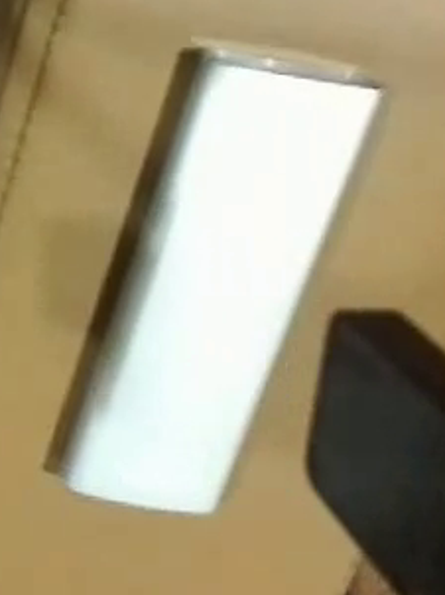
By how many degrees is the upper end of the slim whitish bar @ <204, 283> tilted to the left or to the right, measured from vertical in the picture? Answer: Right by 20 degrees
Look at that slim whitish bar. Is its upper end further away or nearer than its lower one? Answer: Nearer
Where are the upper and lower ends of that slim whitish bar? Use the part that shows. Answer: <288, 47> and <122, 513>
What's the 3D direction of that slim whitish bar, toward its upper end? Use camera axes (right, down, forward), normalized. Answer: (0.30, -0.87, -0.38)
